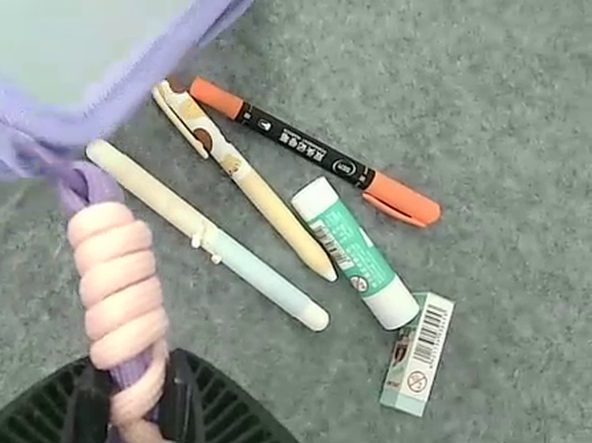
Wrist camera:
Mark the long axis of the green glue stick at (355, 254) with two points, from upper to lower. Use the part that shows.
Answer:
(305, 186) and (407, 324)
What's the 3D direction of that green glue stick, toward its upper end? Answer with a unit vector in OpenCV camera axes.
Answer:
[-0.59, -0.80, -0.12]
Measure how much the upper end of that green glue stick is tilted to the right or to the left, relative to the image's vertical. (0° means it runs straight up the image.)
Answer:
37 degrees left.
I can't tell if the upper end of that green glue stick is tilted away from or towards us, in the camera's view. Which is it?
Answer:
Towards.
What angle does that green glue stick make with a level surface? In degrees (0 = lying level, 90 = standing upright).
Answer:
2 degrees.
